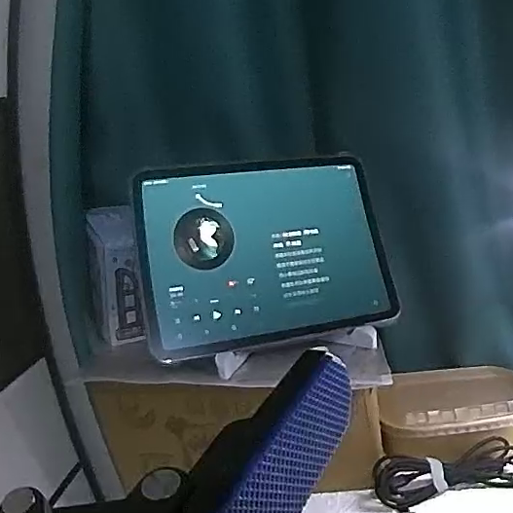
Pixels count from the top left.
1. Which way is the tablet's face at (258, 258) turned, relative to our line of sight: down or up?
Up.
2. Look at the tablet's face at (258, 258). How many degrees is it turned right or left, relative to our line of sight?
8 degrees right.
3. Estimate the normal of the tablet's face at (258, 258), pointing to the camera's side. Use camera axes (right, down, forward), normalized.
x=0.14, y=-0.33, z=-0.93
